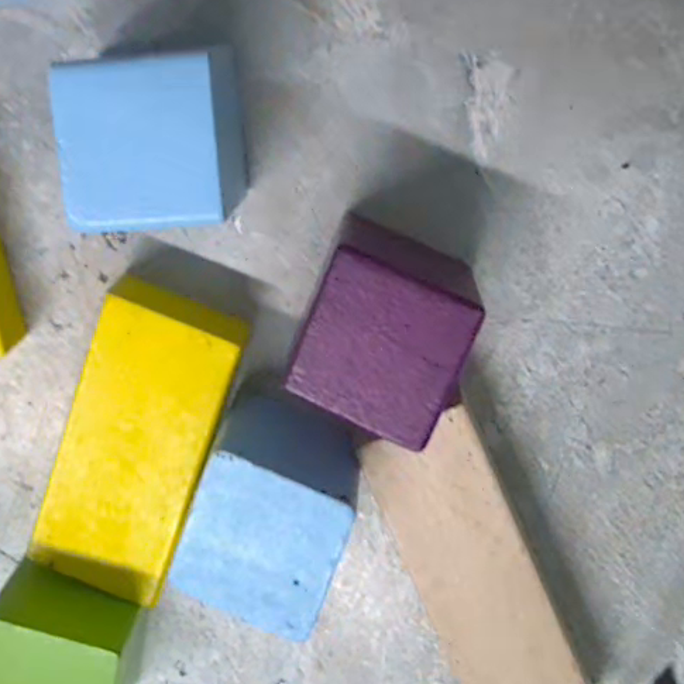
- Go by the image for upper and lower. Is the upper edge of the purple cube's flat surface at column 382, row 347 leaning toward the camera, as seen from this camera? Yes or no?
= Yes
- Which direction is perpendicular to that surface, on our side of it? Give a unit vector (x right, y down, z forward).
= [-0.06, 0.34, -0.94]
